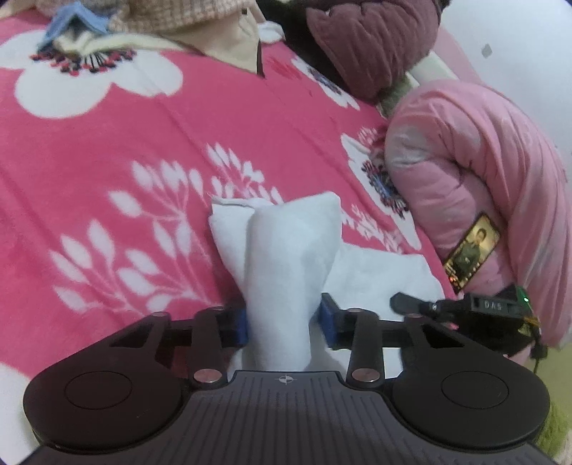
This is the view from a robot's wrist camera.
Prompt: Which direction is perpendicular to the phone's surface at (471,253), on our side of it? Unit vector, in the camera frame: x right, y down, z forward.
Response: [-0.17, 0.16, -0.97]

